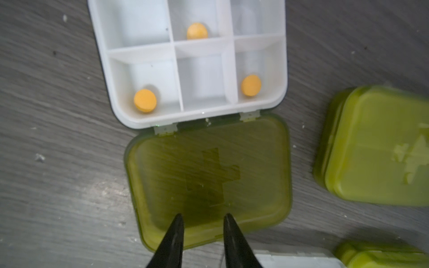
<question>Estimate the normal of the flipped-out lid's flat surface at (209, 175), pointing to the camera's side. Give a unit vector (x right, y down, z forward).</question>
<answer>(0.18, 0.16, -0.97)</answer>
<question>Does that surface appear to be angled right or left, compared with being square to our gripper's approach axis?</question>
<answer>Right.</answer>
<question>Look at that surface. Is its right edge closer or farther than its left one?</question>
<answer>Farther.</answer>
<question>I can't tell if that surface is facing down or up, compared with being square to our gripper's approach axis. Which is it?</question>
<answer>Up.</answer>
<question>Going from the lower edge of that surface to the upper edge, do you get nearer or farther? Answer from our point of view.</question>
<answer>Nearer.</answer>
